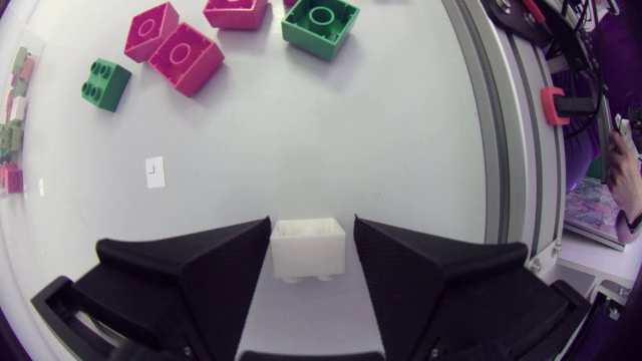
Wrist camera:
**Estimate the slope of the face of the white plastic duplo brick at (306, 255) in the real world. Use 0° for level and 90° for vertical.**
1°

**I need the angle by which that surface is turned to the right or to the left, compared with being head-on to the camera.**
2° to the right

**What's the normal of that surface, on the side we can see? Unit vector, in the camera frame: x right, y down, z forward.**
[0.10, 0.04, -0.99]

